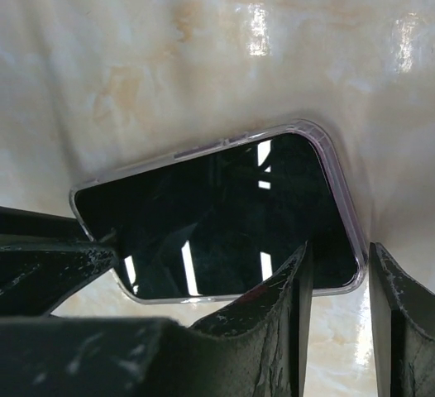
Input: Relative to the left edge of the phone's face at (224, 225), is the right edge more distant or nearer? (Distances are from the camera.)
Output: Nearer.
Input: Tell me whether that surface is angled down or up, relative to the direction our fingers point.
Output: Up.
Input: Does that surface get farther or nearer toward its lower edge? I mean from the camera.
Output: Farther.
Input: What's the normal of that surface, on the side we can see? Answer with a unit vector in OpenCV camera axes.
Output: [-0.59, 0.38, -0.72]
